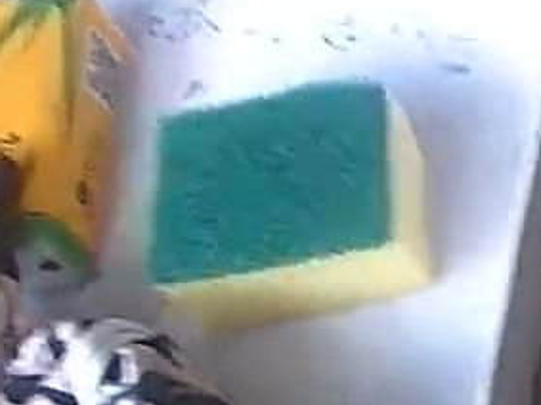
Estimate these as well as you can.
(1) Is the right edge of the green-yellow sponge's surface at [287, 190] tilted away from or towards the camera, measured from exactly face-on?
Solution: Towards the camera
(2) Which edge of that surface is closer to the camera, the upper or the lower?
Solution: The lower edge
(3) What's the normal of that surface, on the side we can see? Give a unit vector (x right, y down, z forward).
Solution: (-0.39, -0.43, -0.81)
